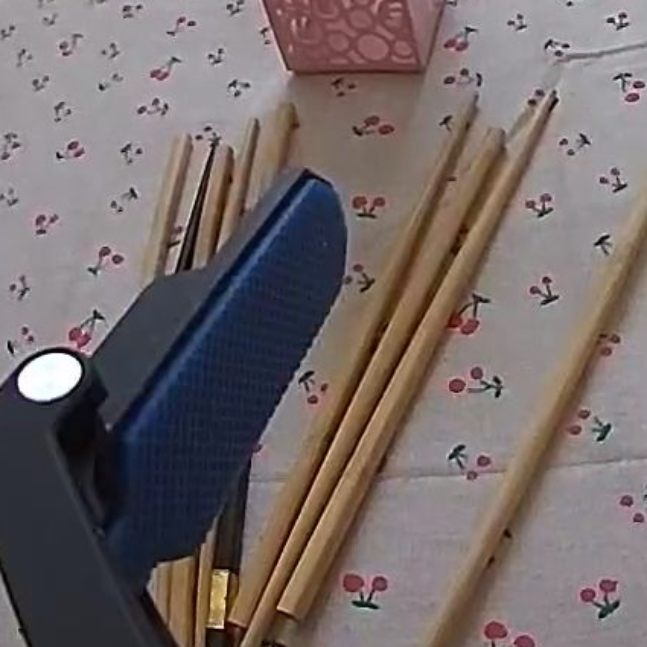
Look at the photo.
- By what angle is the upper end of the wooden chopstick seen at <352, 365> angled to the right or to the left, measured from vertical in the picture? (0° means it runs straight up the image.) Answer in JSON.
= {"direction": "right", "degrees": 25}
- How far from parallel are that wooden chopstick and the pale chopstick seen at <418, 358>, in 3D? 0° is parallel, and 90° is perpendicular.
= 4 deg
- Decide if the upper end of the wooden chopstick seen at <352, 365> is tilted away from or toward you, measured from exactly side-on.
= away
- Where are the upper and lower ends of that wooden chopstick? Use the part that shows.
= <480, 99> and <237, 629>
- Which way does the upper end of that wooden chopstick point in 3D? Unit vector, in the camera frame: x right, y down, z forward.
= x=0.42, y=-0.80, z=0.42
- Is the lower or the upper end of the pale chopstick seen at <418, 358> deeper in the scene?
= the upper end
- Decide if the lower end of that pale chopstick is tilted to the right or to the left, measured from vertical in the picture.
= left
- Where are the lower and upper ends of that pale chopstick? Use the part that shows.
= <291, 619> and <554, 93>
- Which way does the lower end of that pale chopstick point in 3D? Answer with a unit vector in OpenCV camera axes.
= x=-0.48, y=0.78, z=-0.40
